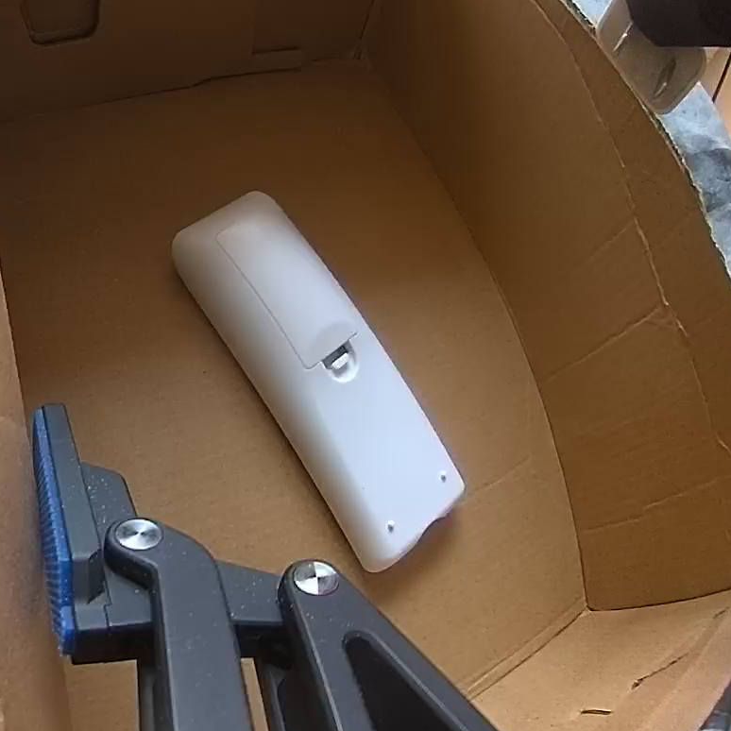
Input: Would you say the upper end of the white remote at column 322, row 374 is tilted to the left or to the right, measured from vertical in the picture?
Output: To the left.
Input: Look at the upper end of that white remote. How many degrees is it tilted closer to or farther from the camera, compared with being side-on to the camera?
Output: 2° closer to the camera.
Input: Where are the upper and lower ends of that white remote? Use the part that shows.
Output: column 208, row 209 and column 419, row 546
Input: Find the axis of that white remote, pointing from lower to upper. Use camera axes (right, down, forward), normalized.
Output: x=-0.57, y=-0.82, z=-0.06
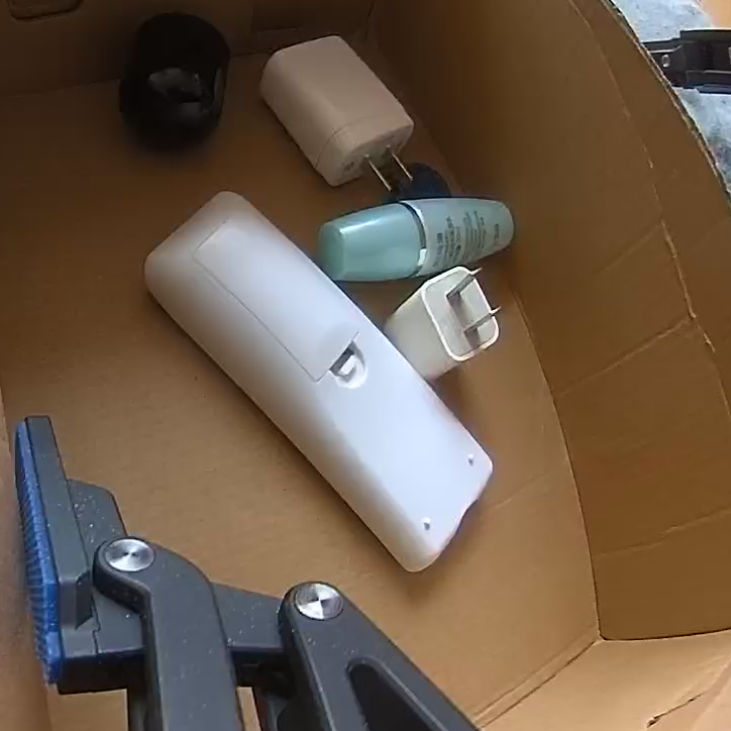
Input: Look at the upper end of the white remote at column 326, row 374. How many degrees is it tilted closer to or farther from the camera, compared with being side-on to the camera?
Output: 8° closer to the camera.
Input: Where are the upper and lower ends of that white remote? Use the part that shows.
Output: column 176, row 225 and column 462, row 532
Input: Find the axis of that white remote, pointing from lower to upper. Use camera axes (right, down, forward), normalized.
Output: x=-0.70, y=-0.70, z=-0.16
